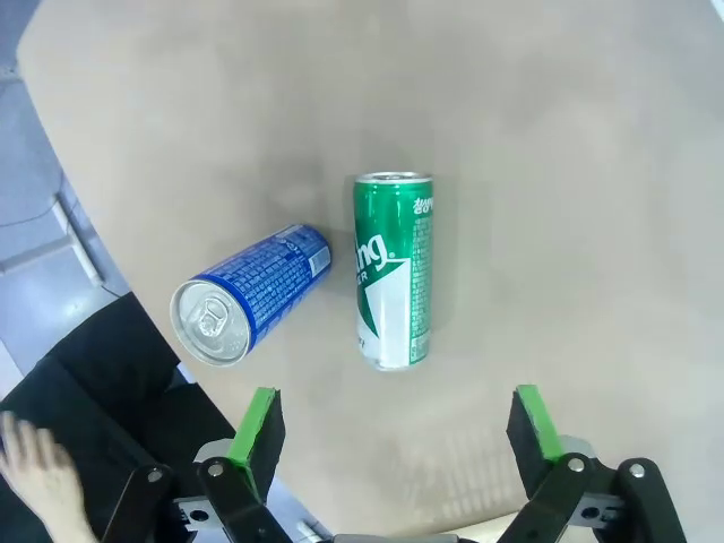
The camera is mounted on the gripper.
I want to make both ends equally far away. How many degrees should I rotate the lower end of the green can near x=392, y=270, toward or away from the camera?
turn it toward the camera by 19°
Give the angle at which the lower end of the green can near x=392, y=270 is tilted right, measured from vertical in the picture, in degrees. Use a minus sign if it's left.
-2
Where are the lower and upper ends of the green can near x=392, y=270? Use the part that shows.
x=387, y=369 and x=395, y=172
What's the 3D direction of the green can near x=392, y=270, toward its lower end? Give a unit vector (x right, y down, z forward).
x=-0.01, y=0.95, z=0.31
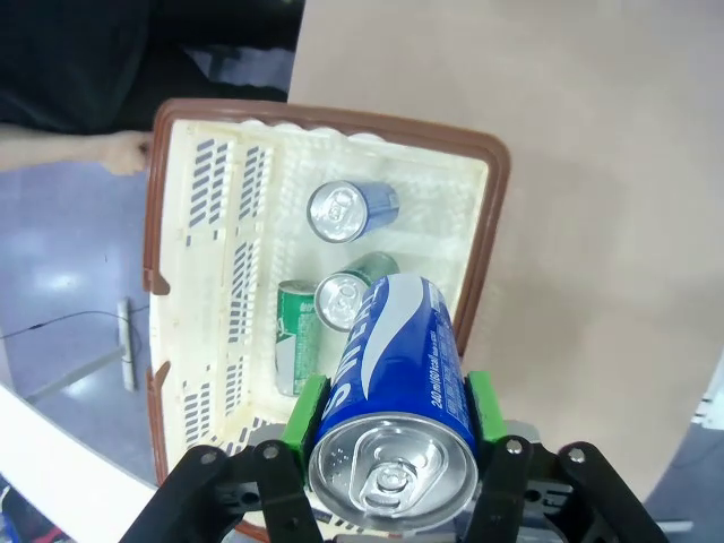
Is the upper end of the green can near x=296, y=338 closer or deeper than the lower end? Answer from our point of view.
closer
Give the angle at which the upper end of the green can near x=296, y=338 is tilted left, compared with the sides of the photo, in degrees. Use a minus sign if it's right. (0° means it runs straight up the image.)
-4
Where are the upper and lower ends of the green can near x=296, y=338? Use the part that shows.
x=301, y=280 and x=292, y=395
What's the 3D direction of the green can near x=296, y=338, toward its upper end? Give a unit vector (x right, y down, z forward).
x=0.12, y=-0.97, z=-0.21
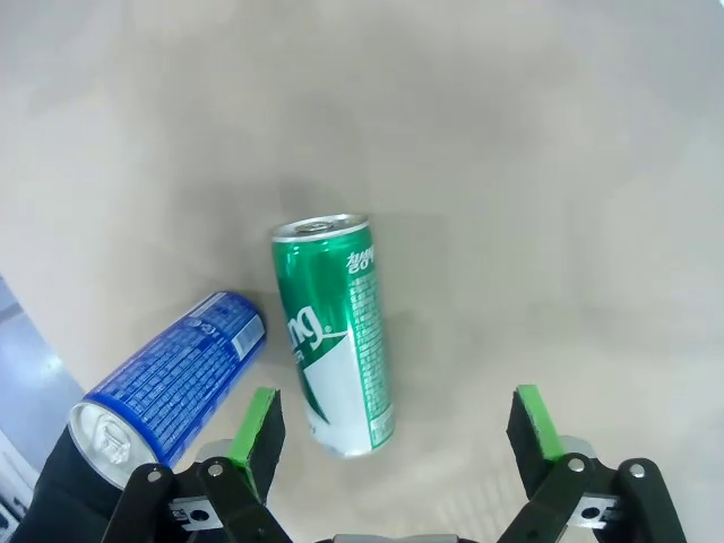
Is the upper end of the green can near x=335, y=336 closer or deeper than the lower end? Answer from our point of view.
closer
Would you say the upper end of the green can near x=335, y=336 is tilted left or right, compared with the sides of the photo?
left
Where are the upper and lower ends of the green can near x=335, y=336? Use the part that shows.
x=313, y=218 and x=360, y=454
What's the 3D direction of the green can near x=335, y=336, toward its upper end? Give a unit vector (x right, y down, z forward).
x=-0.15, y=-0.95, z=-0.27
